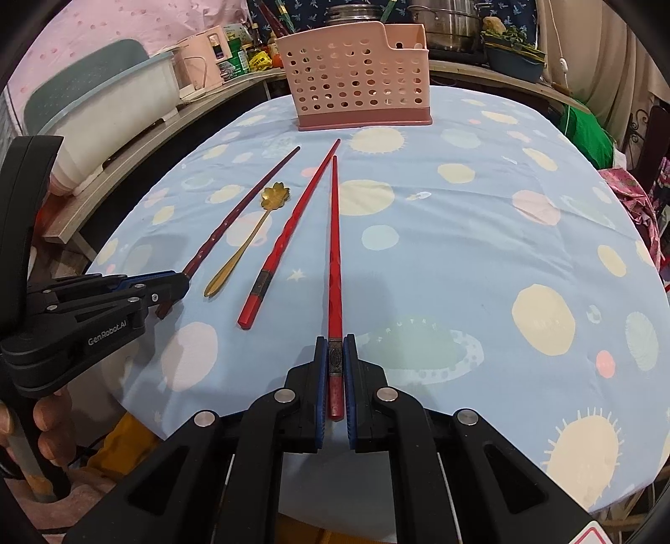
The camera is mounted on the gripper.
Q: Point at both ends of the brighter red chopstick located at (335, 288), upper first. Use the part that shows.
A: (334, 155) and (336, 420)
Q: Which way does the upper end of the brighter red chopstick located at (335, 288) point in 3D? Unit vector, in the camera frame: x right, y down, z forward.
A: [0.00, -0.75, 0.66]
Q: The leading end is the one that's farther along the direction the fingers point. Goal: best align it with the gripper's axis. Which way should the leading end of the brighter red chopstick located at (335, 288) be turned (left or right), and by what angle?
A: turn it 1° right
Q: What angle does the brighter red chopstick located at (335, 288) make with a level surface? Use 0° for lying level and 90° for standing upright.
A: 3°
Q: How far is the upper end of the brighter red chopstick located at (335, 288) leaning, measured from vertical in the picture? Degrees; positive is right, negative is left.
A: 0
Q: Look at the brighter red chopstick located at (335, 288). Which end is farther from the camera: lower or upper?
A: upper
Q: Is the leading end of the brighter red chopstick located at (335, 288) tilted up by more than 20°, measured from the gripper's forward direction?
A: yes
